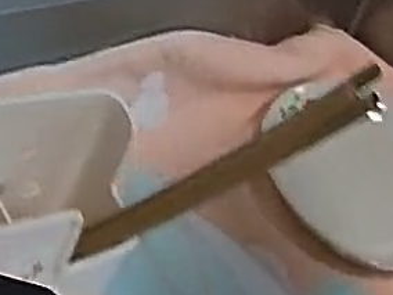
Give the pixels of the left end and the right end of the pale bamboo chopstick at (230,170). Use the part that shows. (70,251) and (384,80)
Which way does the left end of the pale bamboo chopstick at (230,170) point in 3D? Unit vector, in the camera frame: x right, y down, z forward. x=-0.70, y=0.38, z=0.61
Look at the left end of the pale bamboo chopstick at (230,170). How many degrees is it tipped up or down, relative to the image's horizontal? 29 degrees down.
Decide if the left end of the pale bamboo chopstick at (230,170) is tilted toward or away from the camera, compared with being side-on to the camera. Away from the camera.
